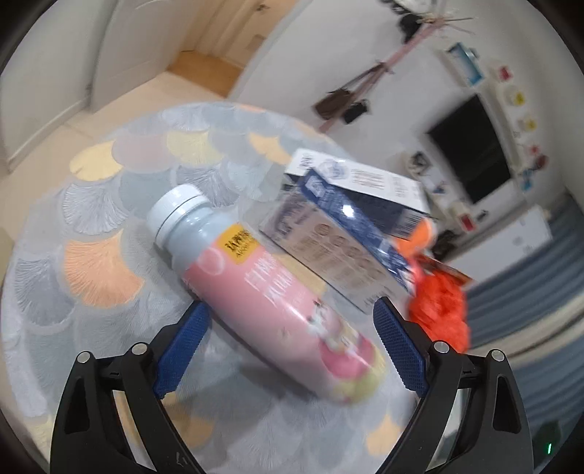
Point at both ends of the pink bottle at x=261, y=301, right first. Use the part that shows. x=372, y=392 and x=163, y=195
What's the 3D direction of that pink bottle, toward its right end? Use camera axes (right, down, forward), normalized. x=0.71, y=0.70, z=0.01
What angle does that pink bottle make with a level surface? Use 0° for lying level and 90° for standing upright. 3 deg
